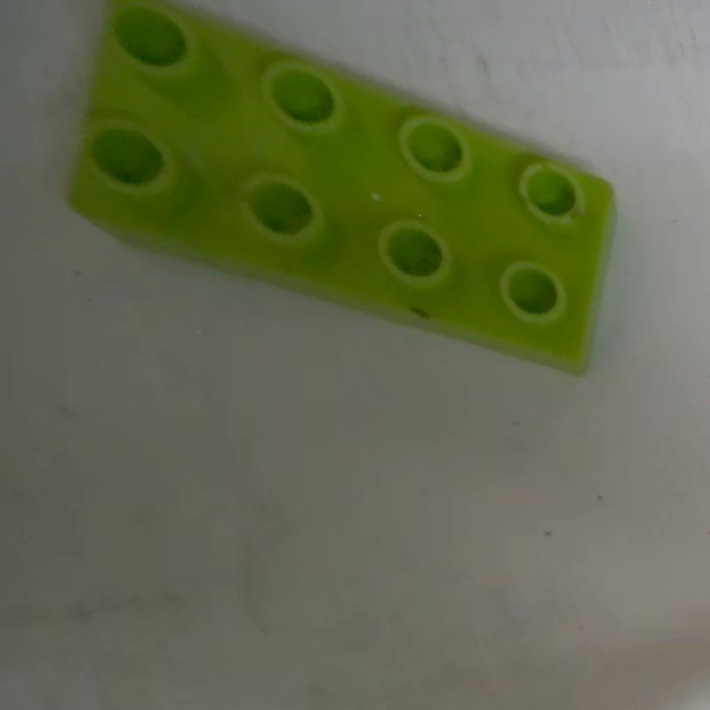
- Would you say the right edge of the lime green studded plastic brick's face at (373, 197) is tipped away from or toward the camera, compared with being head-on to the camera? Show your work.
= Normal (right, down, forward): (-0.30, -0.19, -0.93)
Result: Toward
